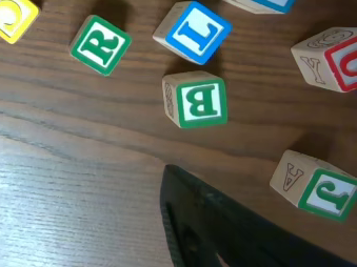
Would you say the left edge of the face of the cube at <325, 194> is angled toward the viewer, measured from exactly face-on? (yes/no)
yes
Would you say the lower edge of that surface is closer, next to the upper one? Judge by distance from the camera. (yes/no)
no
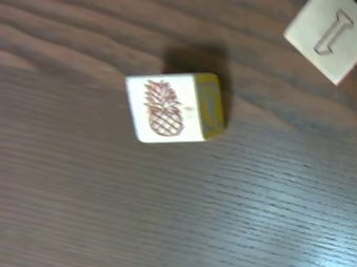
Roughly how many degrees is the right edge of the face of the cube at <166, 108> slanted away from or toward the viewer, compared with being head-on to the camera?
toward the viewer by 28°
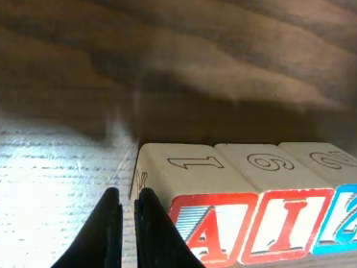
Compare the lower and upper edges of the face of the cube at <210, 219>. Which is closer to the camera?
the upper edge
